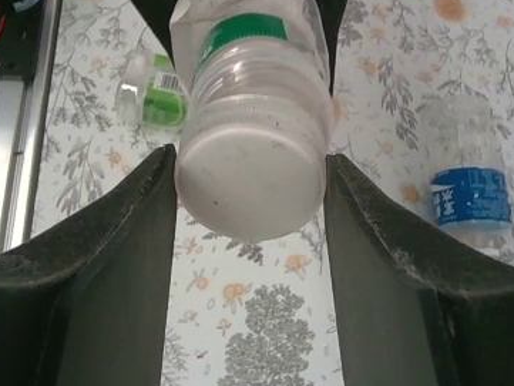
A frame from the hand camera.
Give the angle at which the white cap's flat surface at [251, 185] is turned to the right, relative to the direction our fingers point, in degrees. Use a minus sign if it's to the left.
-1
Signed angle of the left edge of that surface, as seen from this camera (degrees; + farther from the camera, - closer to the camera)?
2
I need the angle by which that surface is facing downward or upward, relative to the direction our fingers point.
22 degrees upward
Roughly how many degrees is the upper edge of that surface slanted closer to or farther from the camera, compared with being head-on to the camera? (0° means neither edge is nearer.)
37 degrees closer to the camera
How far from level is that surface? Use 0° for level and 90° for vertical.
57 degrees
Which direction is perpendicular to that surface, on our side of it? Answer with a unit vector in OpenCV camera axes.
(-0.02, 0.61, -0.79)
